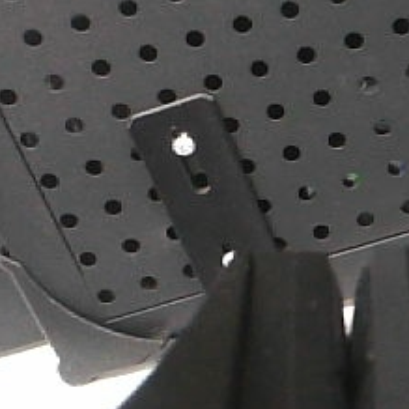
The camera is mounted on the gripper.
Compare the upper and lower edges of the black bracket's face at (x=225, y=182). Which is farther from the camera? lower
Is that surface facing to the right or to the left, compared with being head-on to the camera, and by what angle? 7 degrees left
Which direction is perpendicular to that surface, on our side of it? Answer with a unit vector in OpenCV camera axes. [-0.13, 0.47, -0.87]
